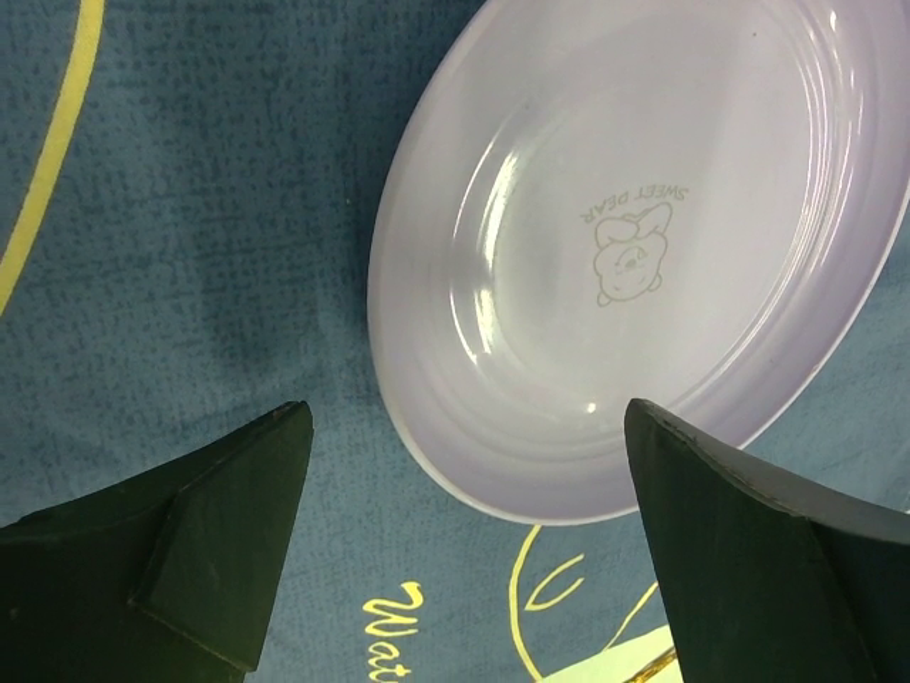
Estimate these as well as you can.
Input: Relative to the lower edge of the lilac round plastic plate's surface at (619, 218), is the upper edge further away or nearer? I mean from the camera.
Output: Nearer
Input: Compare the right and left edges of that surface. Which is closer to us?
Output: Left
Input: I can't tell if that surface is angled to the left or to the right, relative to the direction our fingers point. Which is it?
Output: Right
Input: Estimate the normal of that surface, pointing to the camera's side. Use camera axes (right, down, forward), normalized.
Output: (0.37, 0.46, -0.81)
